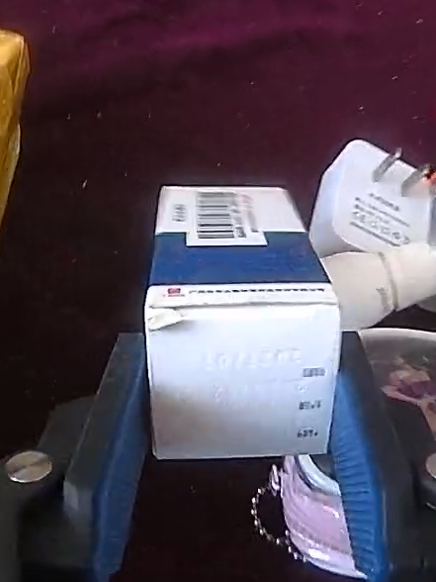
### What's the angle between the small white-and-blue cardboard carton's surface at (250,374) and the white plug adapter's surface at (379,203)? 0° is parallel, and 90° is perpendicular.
46 deg

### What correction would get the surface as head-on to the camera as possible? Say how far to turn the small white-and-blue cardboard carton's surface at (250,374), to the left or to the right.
turn it 6 deg left

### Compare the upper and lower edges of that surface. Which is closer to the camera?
upper

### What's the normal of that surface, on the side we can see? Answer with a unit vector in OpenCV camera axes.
(0.04, 0.35, -0.93)

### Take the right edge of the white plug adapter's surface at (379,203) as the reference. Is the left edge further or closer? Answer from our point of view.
closer

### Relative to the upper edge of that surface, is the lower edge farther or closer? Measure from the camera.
closer

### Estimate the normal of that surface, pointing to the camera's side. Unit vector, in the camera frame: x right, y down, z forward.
(0.30, -0.39, -0.87)

